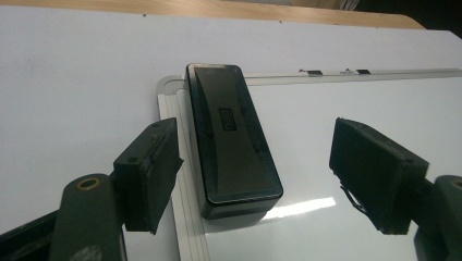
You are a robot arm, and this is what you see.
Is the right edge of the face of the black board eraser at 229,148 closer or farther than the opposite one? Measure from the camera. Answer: farther
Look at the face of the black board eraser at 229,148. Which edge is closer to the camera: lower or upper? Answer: lower
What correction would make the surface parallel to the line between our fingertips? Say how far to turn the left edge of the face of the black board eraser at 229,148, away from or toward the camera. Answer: turn it 10 degrees away from the camera
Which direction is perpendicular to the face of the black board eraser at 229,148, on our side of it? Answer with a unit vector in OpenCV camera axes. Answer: [0.18, -0.61, -0.78]
